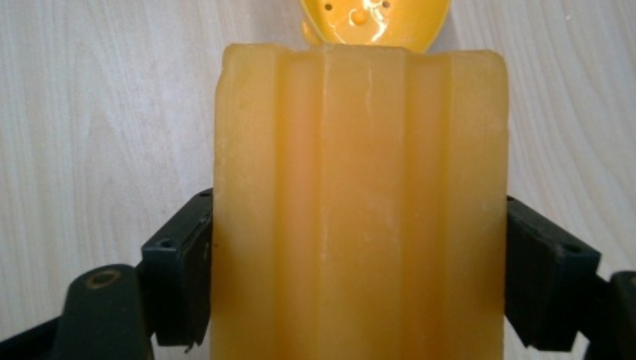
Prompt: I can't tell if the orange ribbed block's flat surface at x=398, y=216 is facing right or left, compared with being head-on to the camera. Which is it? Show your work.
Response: Normal (right, down, forward): [0.08, 0.02, -1.00]
Result: right

